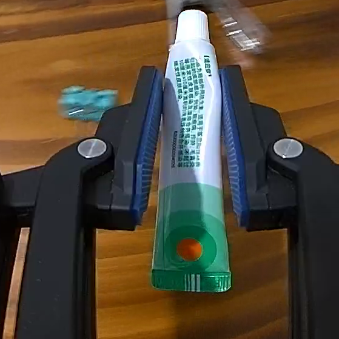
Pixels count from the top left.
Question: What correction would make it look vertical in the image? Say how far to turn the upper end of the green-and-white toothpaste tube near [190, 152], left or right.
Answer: Turn it 1° left

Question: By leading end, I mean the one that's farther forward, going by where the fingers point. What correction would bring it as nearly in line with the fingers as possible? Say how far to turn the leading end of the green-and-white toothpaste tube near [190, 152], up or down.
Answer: Turn it 25° down

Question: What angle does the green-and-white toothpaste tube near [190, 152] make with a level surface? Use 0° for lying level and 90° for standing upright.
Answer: 5°

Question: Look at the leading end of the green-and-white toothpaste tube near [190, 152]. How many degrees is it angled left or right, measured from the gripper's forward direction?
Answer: 1° right

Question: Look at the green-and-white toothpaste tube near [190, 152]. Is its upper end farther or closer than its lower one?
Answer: Farther

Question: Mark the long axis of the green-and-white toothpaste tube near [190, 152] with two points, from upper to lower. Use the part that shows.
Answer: [193, 10] and [188, 292]

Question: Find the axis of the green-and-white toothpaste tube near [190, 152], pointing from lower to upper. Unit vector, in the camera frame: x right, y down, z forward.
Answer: (0.05, -0.93, 0.36)

